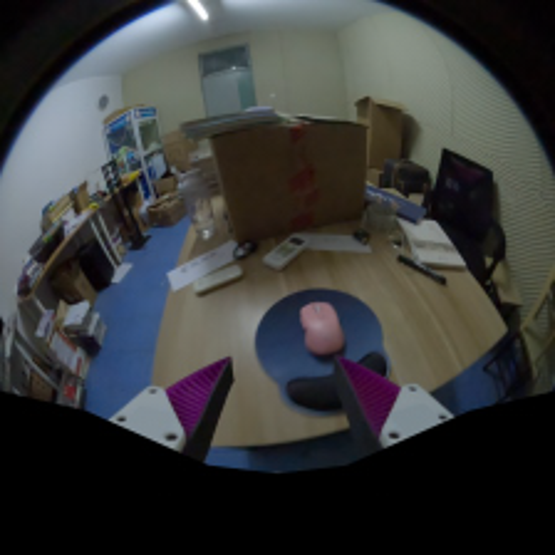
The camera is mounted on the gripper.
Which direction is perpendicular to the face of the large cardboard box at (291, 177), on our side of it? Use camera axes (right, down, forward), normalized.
[0.27, 0.64, -0.72]

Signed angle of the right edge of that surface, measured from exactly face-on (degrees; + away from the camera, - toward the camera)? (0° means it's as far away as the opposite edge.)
19

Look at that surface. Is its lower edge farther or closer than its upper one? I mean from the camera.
farther

